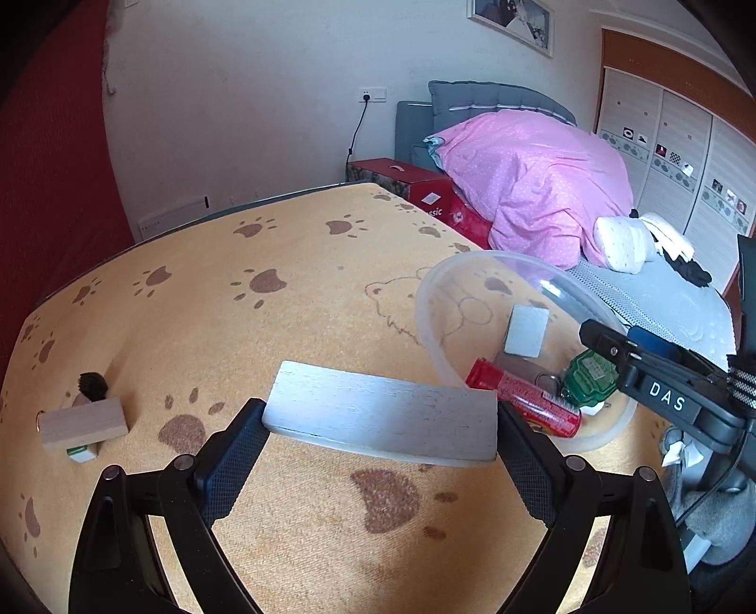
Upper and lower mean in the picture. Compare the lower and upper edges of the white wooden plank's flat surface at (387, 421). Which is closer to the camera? Lower.
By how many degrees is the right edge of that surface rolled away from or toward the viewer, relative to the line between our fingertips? Toward by 1°.
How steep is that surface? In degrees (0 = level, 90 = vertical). 8°.
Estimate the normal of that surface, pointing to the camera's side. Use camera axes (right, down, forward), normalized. [0.00, -0.65, -0.76]
